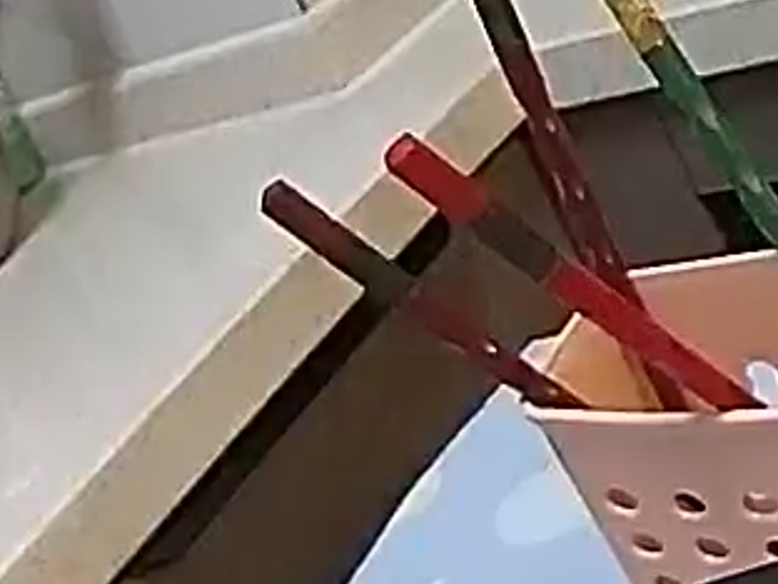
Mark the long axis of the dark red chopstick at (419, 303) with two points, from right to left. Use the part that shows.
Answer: (579, 414) and (263, 188)
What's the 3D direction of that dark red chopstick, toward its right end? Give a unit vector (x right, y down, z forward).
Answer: x=0.79, y=0.55, z=0.27
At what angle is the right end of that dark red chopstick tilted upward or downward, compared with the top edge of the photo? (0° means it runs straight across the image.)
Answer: 35° downward
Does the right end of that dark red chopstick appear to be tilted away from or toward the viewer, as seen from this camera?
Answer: away from the viewer
